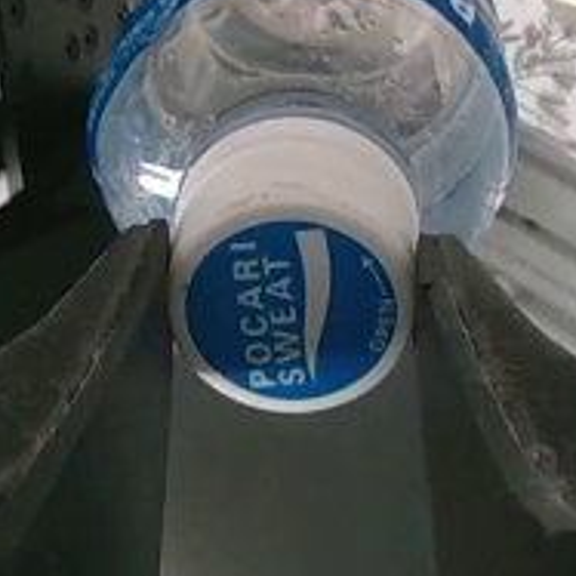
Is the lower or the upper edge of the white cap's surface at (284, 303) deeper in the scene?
Lower.

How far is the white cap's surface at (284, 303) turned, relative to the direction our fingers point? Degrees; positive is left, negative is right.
1

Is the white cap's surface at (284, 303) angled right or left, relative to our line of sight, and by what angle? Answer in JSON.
{"direction": "left", "degrees": 3}

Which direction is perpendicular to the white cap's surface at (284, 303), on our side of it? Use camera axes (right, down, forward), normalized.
(-0.04, 0.51, -0.86)

